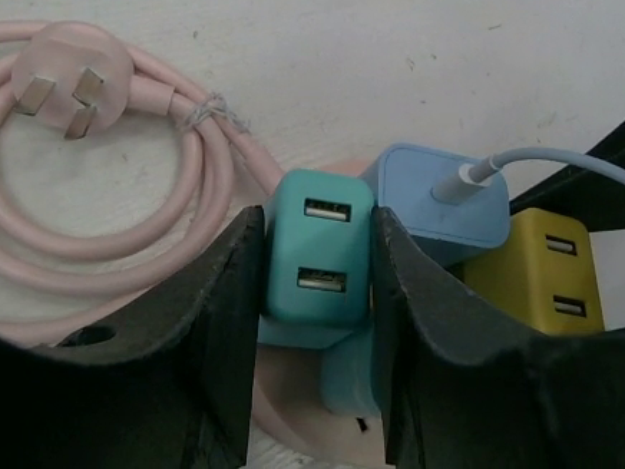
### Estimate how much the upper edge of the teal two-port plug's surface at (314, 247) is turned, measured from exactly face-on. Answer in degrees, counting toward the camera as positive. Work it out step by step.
Normal (right, down, forward): [0.18, -0.19, -0.97]
Result: -10

